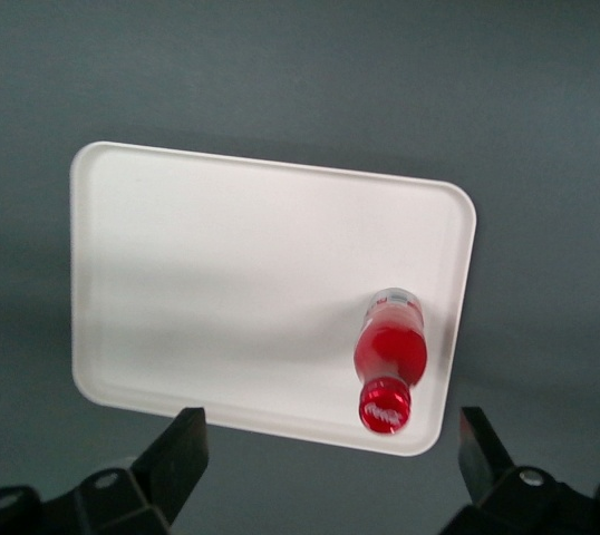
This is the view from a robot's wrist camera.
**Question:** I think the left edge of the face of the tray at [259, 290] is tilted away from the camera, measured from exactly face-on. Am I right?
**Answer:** yes

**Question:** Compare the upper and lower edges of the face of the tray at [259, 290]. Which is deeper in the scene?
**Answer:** the lower edge

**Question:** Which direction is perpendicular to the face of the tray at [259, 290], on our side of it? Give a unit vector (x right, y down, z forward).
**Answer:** x=-0.20, y=0.17, z=-0.96

